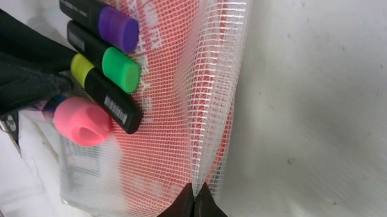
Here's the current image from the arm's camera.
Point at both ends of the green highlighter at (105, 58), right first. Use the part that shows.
(139, 85) and (65, 26)
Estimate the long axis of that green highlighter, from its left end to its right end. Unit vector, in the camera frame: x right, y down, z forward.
x=0.69, y=0.50, z=-0.53
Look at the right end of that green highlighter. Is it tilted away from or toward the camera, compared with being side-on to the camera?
toward
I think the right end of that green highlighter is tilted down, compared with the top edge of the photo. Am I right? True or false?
true
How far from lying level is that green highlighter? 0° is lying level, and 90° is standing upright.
0°
